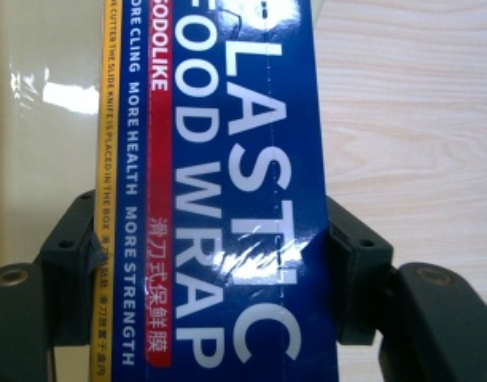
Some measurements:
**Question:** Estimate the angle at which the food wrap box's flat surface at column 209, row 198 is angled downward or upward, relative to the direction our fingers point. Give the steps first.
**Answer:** Normal (right, down, forward): x=0.27, y=-0.19, z=-0.94
Fingers: x=-0.21, y=-0.30, z=0.93
Result: Upward by 28 degrees

